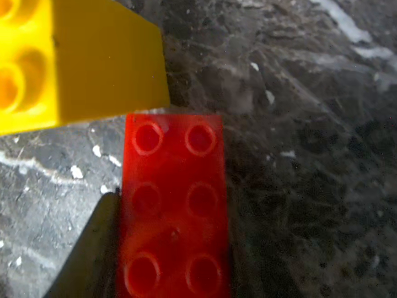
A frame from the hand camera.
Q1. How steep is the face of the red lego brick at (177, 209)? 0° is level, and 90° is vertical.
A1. 26 degrees

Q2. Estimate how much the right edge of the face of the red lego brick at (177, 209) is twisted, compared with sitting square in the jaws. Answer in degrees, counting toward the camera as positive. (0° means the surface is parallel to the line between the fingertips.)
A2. 0

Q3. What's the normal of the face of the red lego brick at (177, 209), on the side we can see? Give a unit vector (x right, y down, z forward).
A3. (0.09, -0.18, -0.98)

